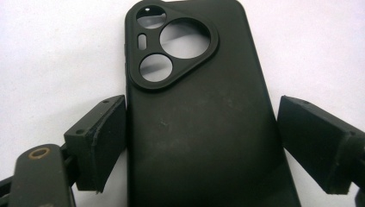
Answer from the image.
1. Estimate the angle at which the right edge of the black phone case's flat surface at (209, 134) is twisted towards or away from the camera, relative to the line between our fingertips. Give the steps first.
Normal (right, down, forward): [0.01, -0.30, -0.95]
Line between the fingertips: [1.00, 0.00, 0.00]
Result: 1° away
